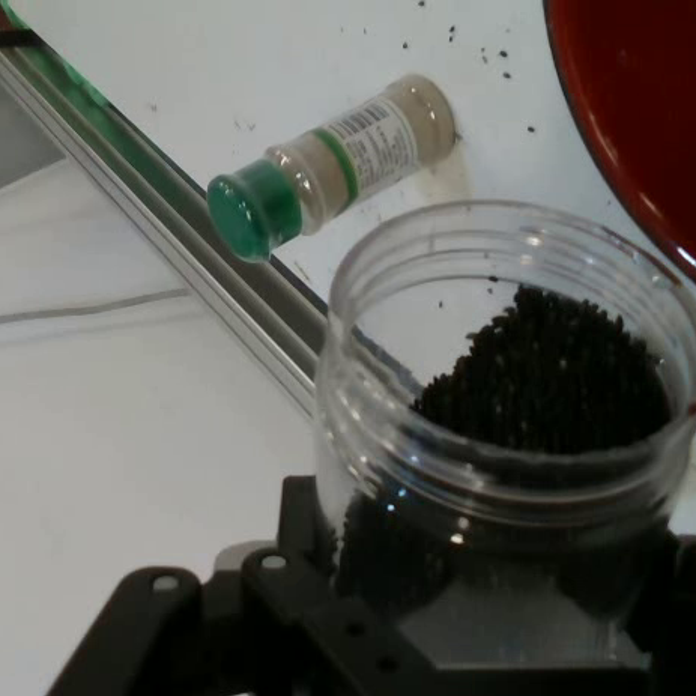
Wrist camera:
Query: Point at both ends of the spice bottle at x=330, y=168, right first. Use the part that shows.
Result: x=446, y=101 and x=219, y=232
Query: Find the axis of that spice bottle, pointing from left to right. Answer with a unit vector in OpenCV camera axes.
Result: [0.74, -0.51, 0.43]
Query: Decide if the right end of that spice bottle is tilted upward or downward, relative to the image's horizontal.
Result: upward
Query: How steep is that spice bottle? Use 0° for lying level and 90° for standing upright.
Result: 85 degrees
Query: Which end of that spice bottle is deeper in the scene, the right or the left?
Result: the right end
